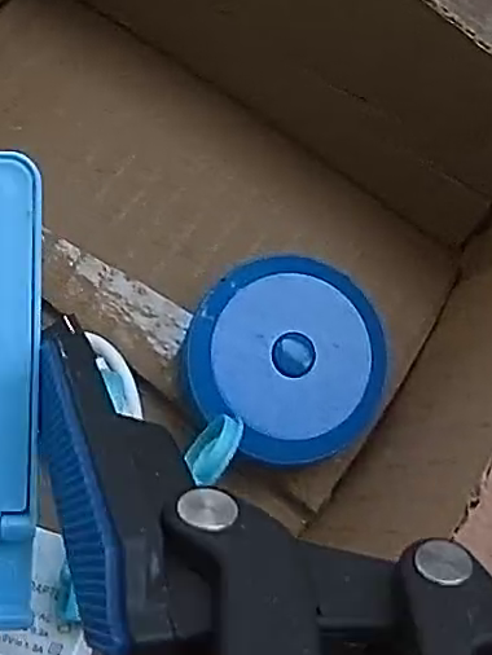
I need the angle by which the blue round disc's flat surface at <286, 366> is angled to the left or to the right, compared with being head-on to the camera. 15° right
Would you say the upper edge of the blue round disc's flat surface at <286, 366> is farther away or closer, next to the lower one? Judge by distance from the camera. Farther away
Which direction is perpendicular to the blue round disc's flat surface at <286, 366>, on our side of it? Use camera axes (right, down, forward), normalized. (0.21, -0.26, -0.94)
